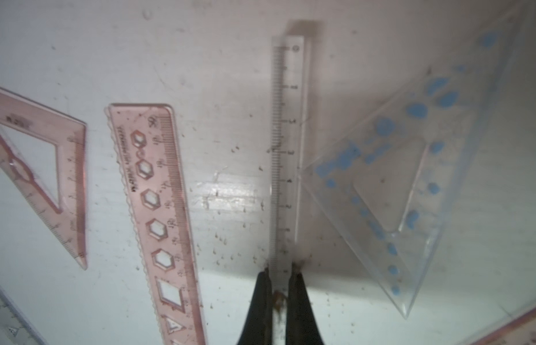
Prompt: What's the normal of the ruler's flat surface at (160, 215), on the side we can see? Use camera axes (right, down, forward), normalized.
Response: x=-0.17, y=0.32, z=-0.93

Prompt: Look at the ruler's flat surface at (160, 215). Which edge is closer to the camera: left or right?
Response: right

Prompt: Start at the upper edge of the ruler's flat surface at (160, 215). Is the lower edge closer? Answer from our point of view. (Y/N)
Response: N

